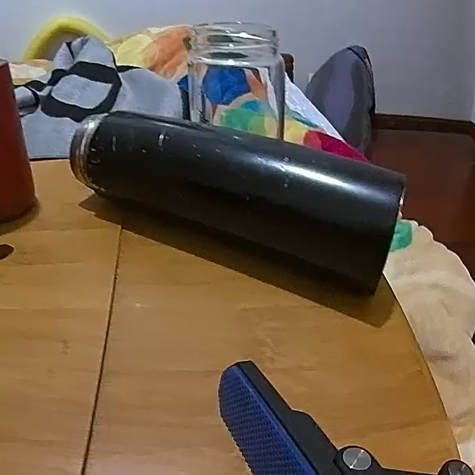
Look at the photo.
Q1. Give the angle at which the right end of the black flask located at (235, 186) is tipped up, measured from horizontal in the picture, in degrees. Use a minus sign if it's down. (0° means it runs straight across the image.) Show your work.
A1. Ends: right (393, 238); left (71, 145)
Result: -16

